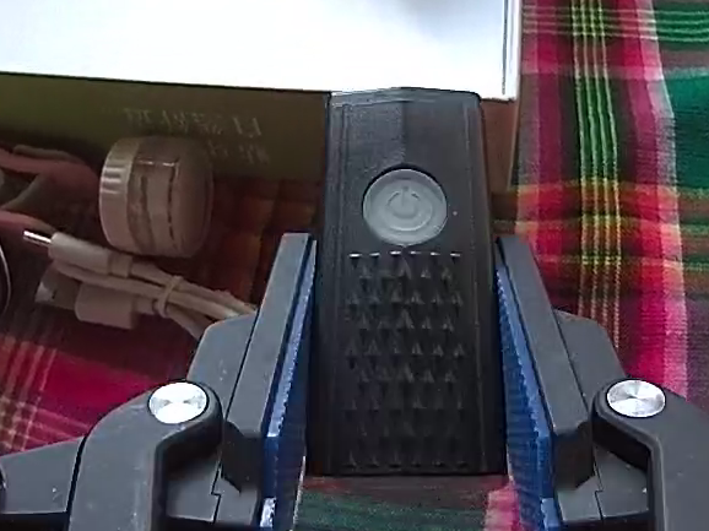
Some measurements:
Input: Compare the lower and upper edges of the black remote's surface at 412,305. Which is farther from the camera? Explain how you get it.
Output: Normal (right, down, forward): [-0.09, -0.35, -0.93]
Result: upper
